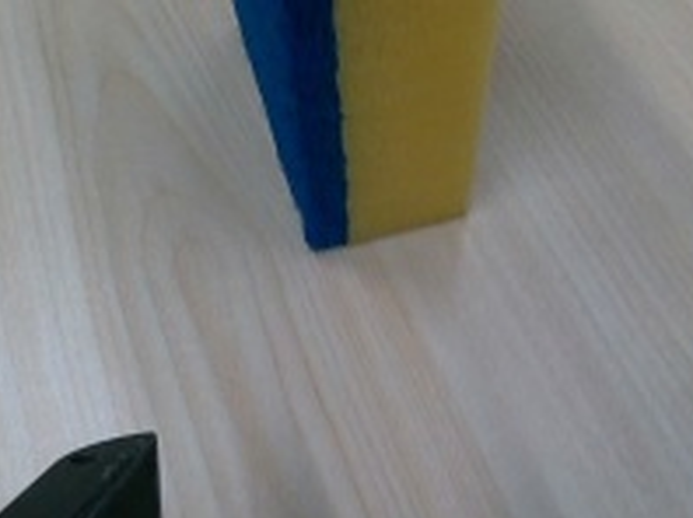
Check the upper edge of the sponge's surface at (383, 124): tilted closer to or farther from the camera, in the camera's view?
closer to the camera
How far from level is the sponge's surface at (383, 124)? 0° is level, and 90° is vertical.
89°
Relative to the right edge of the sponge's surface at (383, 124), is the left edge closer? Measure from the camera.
yes
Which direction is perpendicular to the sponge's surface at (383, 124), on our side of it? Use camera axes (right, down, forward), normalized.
[0.27, 0.80, -0.54]
